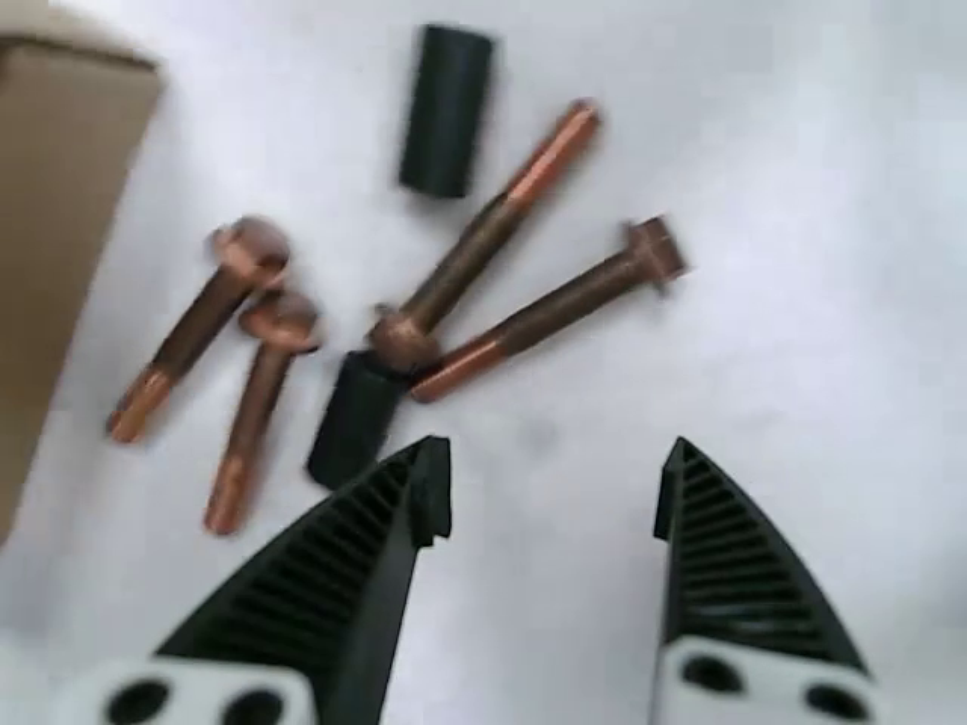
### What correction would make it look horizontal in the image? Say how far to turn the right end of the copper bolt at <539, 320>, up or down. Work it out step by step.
Ends: right <675, 242>; left <411, 395>
Result: Turn it 30° down.

